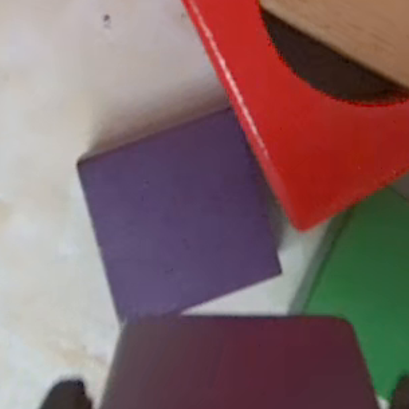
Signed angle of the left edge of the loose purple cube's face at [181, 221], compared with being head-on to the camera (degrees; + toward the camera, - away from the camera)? -1
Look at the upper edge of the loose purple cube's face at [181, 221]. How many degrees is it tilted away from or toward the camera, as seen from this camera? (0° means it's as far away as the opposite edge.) 9° toward
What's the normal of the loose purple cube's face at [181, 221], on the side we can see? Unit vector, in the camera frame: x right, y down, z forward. x=0.00, y=0.14, z=-0.99
